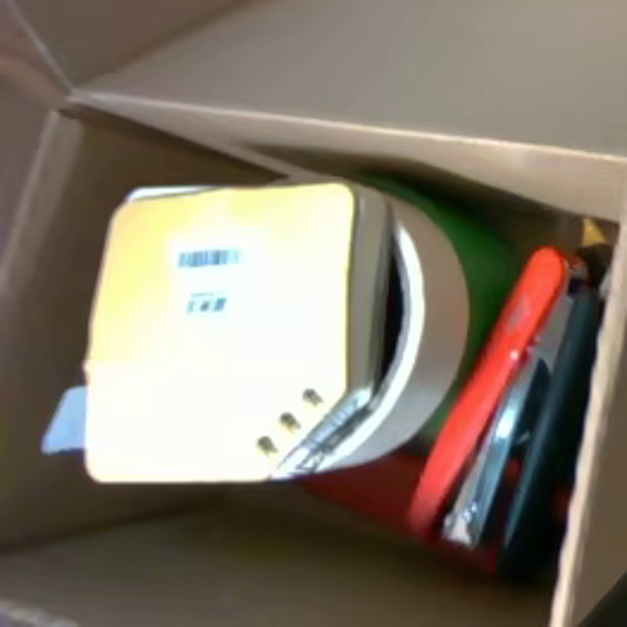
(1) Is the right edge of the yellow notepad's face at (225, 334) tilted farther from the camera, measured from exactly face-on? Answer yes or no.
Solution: no
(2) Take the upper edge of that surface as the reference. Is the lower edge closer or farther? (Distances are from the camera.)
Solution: closer
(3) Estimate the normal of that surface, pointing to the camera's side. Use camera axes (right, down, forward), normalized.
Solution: (-0.60, -0.12, -0.79)
